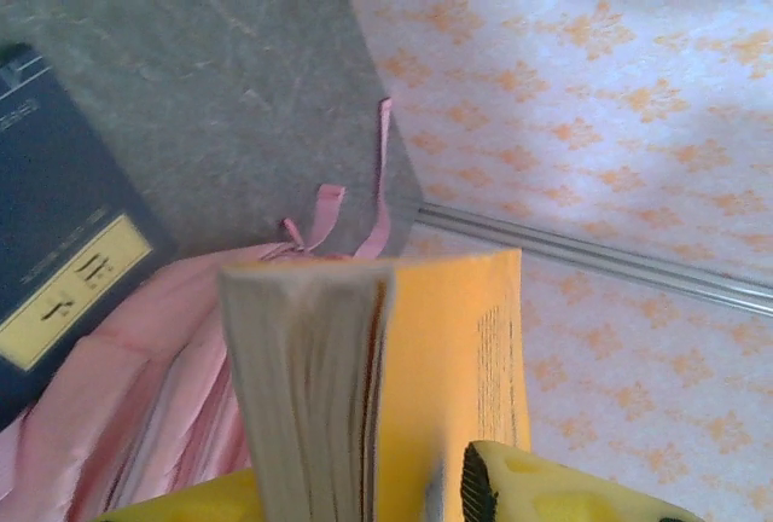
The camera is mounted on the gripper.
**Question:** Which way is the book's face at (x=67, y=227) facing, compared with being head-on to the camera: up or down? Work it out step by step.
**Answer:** Normal (right, down, forward): (0.89, 0.24, -0.38)
Result: down

